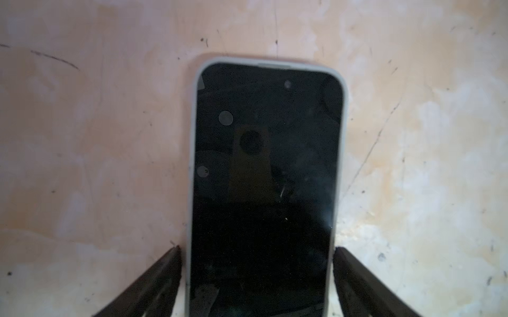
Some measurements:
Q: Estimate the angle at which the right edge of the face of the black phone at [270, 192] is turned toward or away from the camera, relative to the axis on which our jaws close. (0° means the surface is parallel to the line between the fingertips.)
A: 4 degrees away.
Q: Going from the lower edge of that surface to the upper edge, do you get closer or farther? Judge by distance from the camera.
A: Closer.
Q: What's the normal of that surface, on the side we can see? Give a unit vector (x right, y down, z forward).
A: [0.06, 0.09, -0.99]
